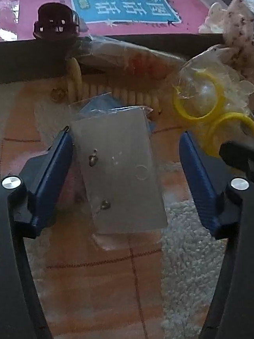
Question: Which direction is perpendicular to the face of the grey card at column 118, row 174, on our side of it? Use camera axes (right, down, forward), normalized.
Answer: (-0.12, 0.16, -0.98)

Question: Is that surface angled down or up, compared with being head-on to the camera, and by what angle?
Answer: 11° down

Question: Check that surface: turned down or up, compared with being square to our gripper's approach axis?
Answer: up

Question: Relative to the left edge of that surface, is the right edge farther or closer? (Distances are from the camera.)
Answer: closer

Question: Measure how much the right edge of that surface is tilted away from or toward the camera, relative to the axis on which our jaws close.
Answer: 9° toward

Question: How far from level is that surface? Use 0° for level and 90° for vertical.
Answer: 35°

